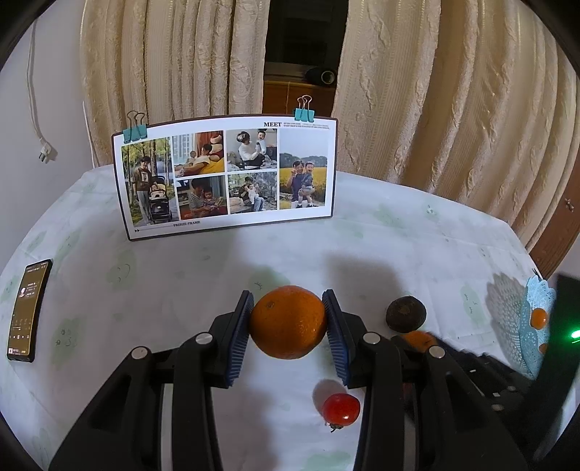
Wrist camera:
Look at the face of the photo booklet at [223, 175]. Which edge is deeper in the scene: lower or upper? the lower edge
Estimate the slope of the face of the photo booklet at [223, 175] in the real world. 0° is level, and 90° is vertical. 72 degrees
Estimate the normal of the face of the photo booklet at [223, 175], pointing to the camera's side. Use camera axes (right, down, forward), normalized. [0.30, 0.41, -0.86]
